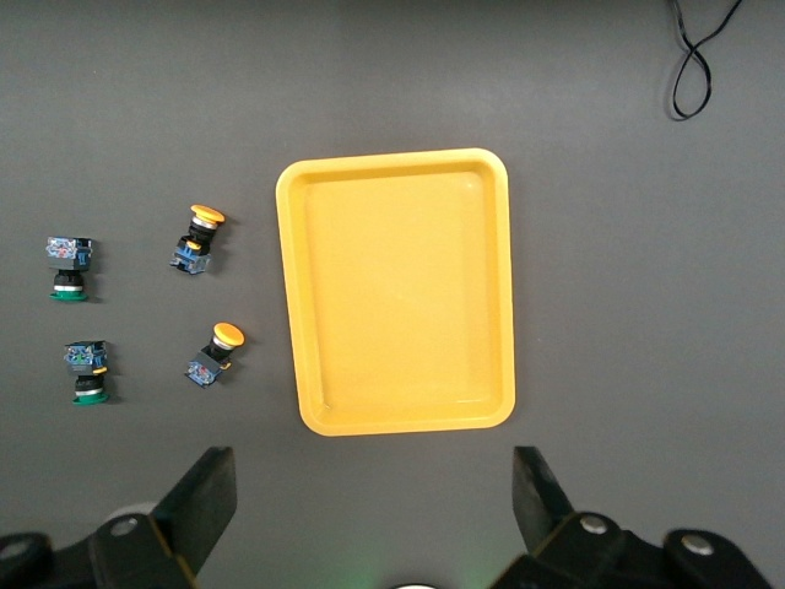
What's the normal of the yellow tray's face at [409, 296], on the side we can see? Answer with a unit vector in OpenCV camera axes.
(-0.03, 0.16, -0.99)
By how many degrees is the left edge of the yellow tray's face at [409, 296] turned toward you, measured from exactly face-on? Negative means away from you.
0
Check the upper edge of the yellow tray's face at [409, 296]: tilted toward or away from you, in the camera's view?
Toward
